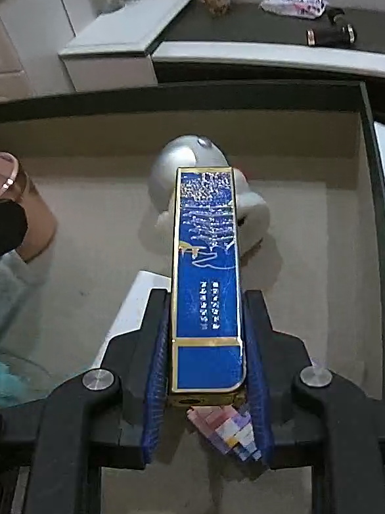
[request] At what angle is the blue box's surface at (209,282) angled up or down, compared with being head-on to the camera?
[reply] Up by 31°
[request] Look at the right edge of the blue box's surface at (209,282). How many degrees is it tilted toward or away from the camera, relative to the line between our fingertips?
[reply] 0°
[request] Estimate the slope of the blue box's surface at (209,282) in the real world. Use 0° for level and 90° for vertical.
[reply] 10°
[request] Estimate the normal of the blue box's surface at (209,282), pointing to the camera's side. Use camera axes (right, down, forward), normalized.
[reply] [-0.02, -0.57, -0.82]
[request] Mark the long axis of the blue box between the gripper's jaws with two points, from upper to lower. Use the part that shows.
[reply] (207,166) and (207,404)
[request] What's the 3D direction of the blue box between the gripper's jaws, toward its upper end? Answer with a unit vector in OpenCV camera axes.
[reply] [0.02, -0.82, 0.57]
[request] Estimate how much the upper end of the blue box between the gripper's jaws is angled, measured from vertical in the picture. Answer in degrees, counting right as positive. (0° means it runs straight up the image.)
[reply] 0
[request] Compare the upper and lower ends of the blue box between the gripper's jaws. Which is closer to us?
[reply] The lower end
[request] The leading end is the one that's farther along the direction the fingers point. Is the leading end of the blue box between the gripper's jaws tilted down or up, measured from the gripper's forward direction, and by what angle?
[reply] Up by 32°
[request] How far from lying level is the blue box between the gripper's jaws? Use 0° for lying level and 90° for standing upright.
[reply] 2°
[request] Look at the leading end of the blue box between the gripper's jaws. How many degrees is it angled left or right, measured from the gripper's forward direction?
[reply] 0°
